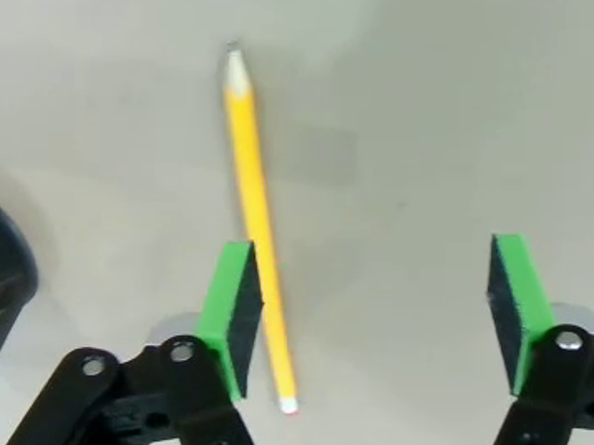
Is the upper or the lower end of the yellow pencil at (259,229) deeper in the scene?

The lower end.

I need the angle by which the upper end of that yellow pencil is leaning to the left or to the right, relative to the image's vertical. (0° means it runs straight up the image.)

9° to the left.

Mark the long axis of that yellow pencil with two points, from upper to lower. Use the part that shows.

(233,45) and (292,413)

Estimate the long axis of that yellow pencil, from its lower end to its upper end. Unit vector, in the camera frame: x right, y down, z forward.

x=-0.08, y=-0.77, z=-0.63

